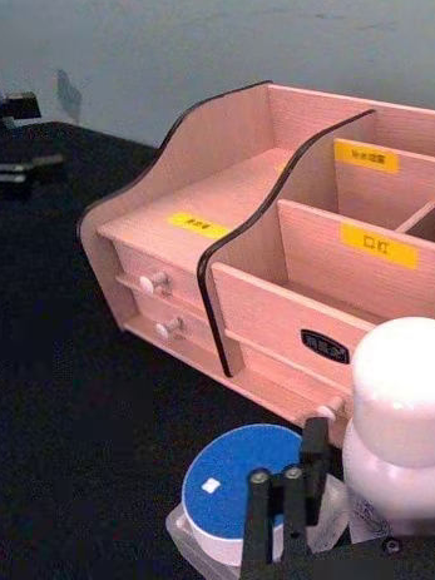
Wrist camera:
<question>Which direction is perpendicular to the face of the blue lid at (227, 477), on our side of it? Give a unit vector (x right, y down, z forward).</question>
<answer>(-0.18, -0.81, -0.55)</answer>
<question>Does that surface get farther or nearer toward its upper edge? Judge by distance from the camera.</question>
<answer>Farther.</answer>
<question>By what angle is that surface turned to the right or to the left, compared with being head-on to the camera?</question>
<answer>14 deg to the left.</answer>
